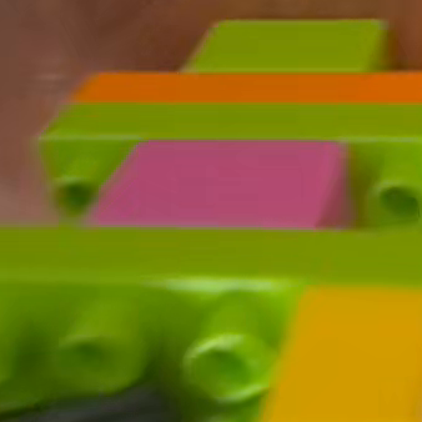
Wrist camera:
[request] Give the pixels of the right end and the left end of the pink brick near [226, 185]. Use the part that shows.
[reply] [351, 184] and [90, 185]
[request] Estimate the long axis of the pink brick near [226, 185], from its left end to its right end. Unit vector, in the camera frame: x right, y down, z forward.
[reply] x=0.95, y=0.02, z=-0.30
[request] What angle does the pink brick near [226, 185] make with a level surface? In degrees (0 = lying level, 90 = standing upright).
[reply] 3 degrees
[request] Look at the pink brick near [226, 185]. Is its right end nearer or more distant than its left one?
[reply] nearer
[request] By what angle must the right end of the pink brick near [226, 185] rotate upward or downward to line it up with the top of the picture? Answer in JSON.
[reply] {"turn": "none", "degrees": 0}
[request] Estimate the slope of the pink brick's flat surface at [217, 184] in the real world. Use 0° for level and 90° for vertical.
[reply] 88 degrees
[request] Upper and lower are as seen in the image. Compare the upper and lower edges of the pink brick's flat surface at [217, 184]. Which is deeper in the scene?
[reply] upper
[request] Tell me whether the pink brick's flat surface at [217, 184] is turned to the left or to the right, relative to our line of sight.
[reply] left
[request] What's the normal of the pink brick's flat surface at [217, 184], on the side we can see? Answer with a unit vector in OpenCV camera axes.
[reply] x=-0.16, y=-0.82, z=-0.55
